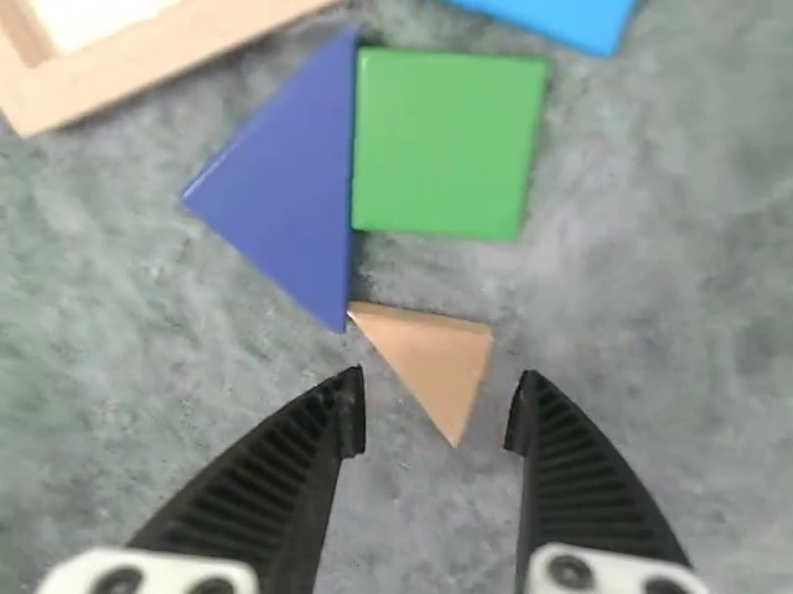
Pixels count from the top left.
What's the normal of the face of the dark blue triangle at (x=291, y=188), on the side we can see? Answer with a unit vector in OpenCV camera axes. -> x=0.08, y=0.42, z=-0.90
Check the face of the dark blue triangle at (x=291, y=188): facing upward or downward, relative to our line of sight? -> Down
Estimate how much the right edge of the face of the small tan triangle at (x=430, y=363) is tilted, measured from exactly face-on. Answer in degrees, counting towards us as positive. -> -5
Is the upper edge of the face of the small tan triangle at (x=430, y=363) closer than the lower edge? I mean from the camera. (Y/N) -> Y
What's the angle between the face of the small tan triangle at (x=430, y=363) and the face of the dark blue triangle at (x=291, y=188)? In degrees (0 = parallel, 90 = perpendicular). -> 4 degrees
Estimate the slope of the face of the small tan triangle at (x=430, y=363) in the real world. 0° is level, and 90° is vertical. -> 3 degrees
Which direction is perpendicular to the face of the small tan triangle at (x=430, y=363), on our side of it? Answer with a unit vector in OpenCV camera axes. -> x=0.02, y=0.38, z=-0.92
